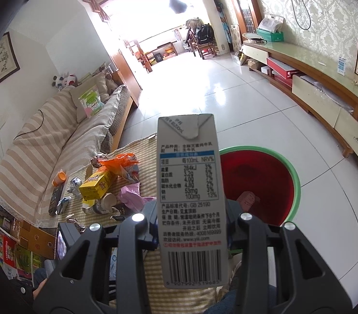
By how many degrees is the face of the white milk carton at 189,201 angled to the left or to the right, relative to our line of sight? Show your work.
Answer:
Normal (right, down, forward): x=-0.11, y=-0.34, z=-0.93
Result: 3° to the left.
